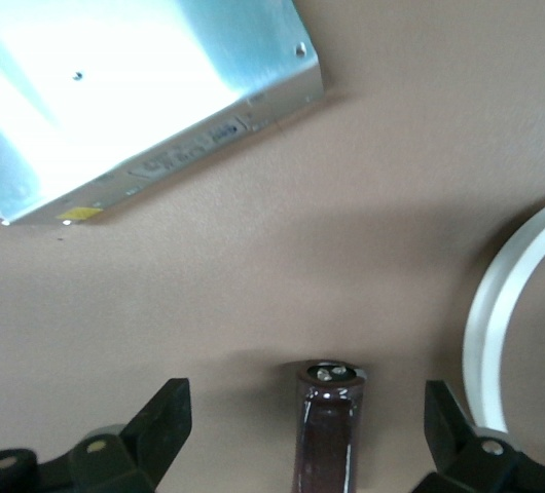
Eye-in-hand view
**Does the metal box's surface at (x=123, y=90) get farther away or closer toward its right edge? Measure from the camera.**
closer

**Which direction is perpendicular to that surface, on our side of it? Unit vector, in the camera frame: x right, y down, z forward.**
[-0.17, 0.09, -0.98]

